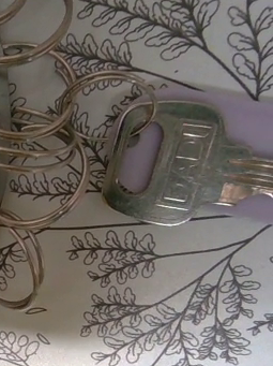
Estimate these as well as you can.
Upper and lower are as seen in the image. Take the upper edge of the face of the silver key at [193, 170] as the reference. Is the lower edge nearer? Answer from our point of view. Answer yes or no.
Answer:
no
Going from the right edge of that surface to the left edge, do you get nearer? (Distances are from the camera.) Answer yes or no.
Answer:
yes
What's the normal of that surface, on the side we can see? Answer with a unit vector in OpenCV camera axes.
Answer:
(0.20, 0.18, -0.96)
